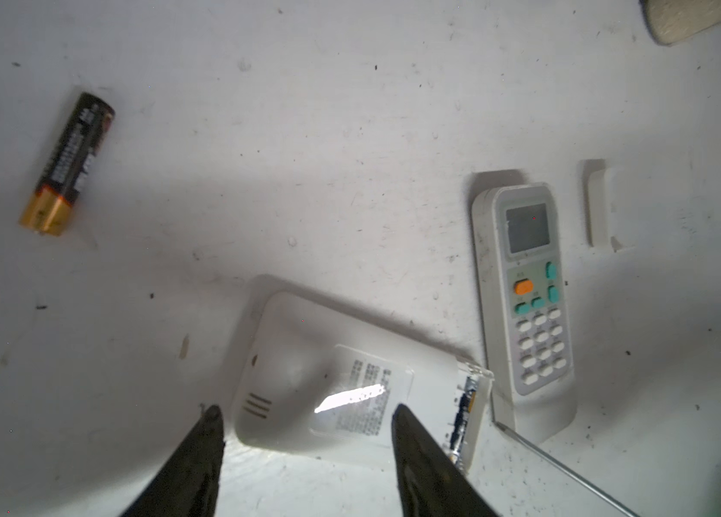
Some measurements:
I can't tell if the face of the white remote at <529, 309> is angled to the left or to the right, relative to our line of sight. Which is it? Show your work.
Normal (right, down, forward): (0.52, 0.02, -0.85)
Result: To the right.
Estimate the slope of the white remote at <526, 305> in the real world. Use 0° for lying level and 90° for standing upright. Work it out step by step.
Ends: upper <511, 185>; lower <544, 444>
Axis, lower to upper (right, down, forward): (-0.17, -0.98, -0.12)
Up: (0.53, 0.01, -0.85)
Result: 0°.
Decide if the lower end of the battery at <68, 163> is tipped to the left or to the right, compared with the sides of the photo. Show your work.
Ends: lower <39, 232>; upper <97, 96>
Result: To the left.
